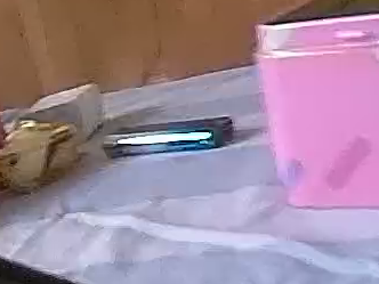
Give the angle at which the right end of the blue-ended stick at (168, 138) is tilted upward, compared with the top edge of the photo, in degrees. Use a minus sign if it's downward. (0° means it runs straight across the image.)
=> 6
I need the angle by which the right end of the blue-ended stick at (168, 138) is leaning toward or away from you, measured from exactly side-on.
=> 41 degrees toward me
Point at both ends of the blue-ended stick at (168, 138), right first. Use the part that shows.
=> (234, 132) and (102, 146)
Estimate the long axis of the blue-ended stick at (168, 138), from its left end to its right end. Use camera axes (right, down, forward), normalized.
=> (0.78, -0.05, -0.63)
